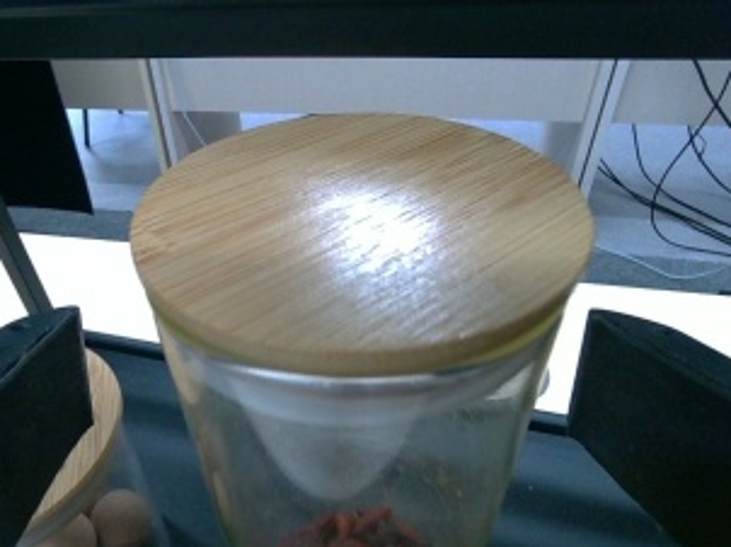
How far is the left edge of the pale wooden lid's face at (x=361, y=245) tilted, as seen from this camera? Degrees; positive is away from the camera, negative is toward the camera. -2
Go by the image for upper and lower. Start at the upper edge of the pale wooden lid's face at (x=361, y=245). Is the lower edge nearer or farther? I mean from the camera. Nearer
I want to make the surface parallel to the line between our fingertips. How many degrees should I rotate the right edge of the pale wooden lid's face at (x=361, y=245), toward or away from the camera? Turn it 5° away from the camera
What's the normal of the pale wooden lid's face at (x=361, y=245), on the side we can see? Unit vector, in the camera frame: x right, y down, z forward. x=0.03, y=-0.78, z=-0.63
